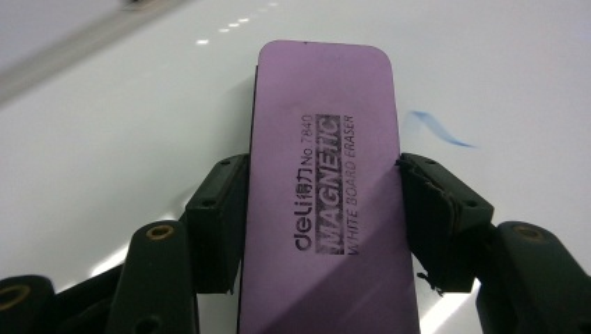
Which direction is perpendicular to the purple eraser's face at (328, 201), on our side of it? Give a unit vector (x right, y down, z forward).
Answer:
x=0.05, y=-0.35, z=-0.94
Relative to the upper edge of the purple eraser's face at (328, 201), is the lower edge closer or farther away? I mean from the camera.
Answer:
Closer.
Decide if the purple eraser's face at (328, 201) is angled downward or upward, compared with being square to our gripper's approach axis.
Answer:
Up.
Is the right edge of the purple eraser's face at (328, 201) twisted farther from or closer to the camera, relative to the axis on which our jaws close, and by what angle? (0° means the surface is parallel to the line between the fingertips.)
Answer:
3 degrees farther.
